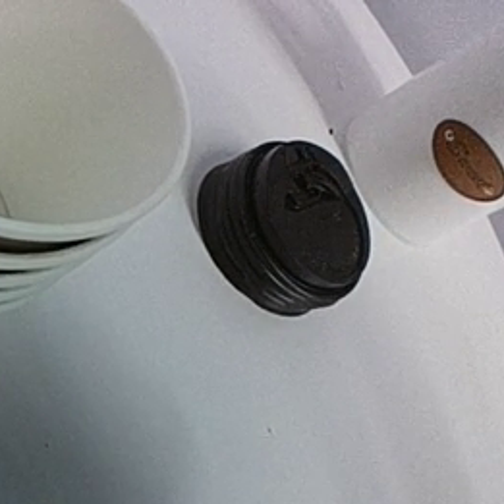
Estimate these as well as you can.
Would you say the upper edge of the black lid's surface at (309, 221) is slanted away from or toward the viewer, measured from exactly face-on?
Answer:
Away from the viewer
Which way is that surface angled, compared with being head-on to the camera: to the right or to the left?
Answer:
To the right
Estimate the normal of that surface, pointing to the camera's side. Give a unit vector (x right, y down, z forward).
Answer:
[0.61, -0.29, -0.74]
